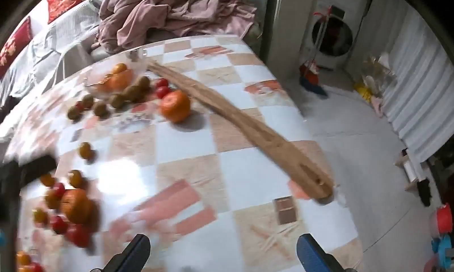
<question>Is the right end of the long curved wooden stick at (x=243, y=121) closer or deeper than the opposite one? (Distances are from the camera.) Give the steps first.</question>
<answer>Ends: right (x=329, y=196); left (x=146, y=62)
Axis, left to right (right, down, forward): [0.68, 0.57, -0.47]
Result: Closer</answer>
